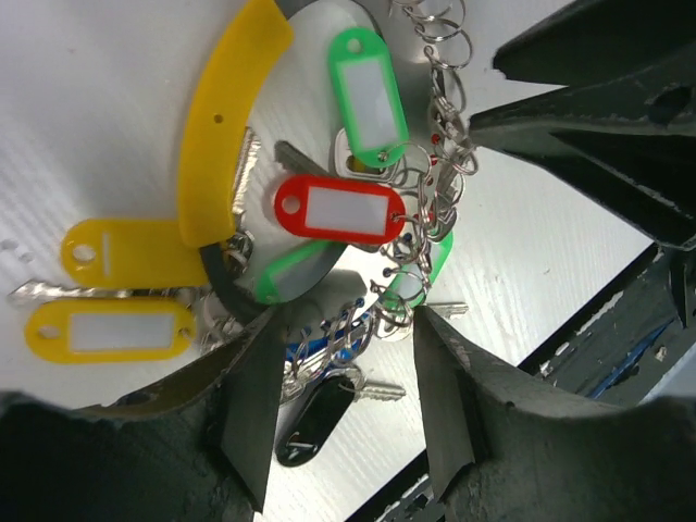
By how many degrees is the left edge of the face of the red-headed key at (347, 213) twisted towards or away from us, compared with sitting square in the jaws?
20 deg towards
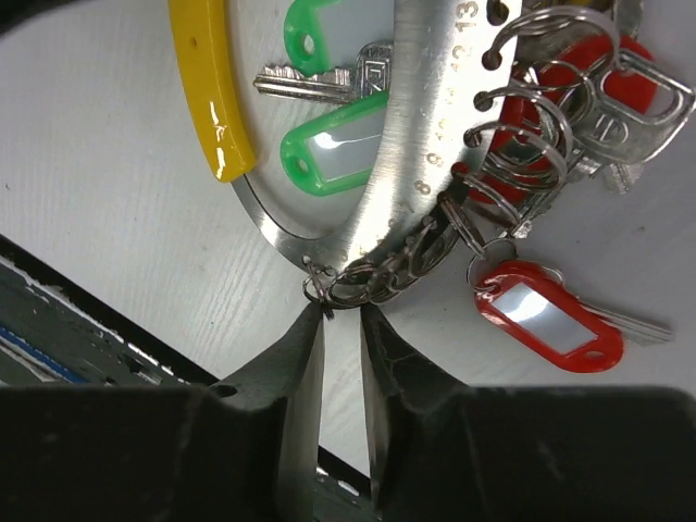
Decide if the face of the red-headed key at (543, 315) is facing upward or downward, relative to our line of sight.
down
